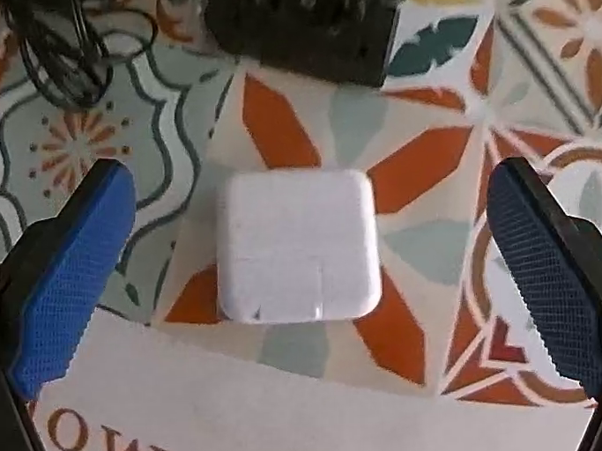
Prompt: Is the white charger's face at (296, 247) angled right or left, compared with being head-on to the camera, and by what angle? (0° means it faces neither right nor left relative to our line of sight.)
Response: 3 deg right

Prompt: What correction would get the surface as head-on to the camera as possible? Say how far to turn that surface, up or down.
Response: turn it 7 deg down

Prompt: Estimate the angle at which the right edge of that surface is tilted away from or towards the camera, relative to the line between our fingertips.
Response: 4 deg away from the camera

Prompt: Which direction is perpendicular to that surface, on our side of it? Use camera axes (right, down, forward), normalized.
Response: x=0.06, y=-0.16, z=-0.99

